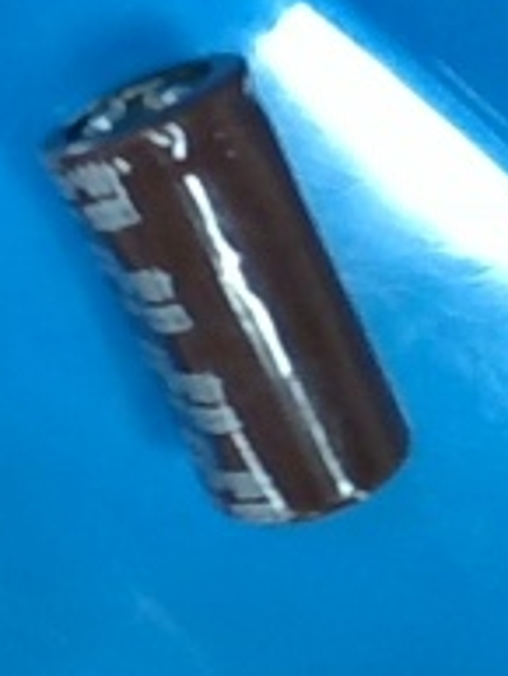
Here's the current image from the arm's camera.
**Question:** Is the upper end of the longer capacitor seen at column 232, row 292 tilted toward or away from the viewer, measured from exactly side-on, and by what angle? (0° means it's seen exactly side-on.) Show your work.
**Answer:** Ends: upper column 134, row 81; lower column 334, row 511
Axis, lower to upper (right, down, forward): (-0.37, -0.85, -0.37)
Result: toward by 20°

